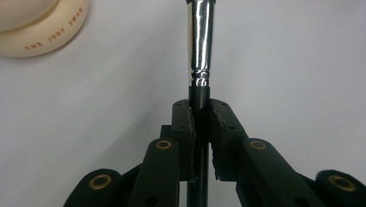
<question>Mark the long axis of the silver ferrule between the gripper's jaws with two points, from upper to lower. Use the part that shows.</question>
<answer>(201, 0) and (198, 86)</answer>
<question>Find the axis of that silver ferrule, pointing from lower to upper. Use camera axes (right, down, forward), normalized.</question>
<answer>[0.03, -0.99, -0.10]</answer>
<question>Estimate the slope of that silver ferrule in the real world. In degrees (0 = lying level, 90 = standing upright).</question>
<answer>19°.</answer>
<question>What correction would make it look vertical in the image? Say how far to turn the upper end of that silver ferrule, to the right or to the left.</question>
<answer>Turn it left by 2°.</answer>
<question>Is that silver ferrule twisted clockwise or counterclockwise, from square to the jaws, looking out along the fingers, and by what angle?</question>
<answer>CW by 2°.</answer>
